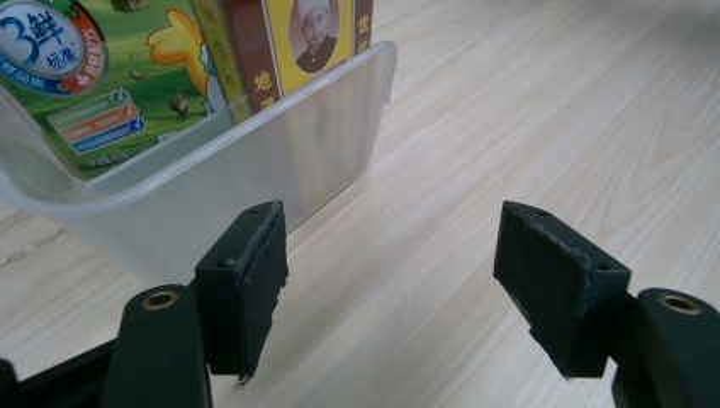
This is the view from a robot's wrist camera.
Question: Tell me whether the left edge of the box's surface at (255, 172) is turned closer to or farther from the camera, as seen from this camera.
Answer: Closer to the camera.

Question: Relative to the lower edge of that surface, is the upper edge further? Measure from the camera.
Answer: Nope.

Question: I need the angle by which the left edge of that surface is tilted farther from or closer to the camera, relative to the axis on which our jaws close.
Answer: Closer to the camera by 43°.

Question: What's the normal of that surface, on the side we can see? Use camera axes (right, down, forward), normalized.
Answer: (0.69, 0.67, -0.27)

